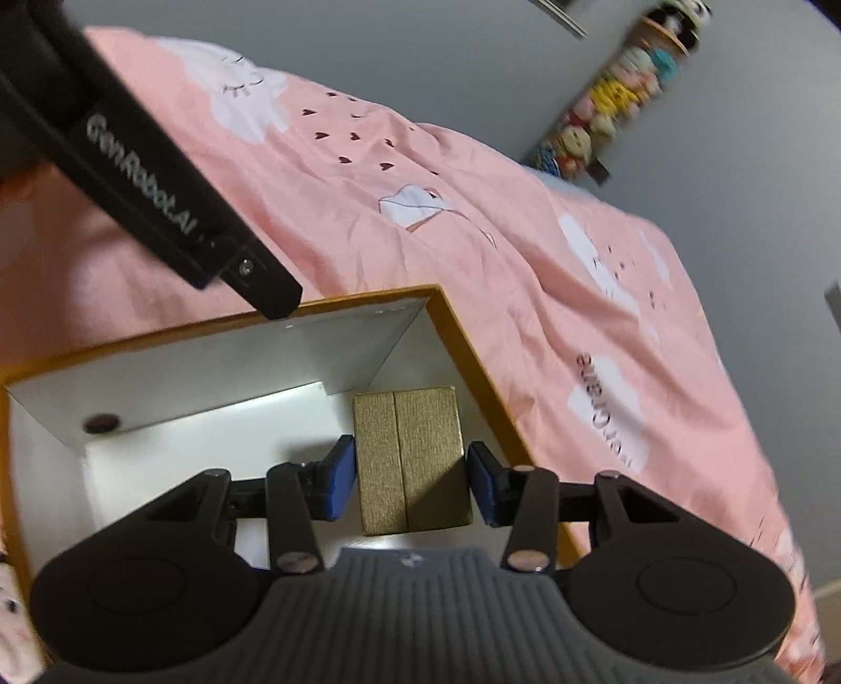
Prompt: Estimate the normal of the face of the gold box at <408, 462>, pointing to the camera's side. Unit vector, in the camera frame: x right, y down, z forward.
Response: [0.09, -0.42, -0.90]

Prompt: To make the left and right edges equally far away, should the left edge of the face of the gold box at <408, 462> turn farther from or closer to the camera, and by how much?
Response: Turn it 3 degrees farther from the camera

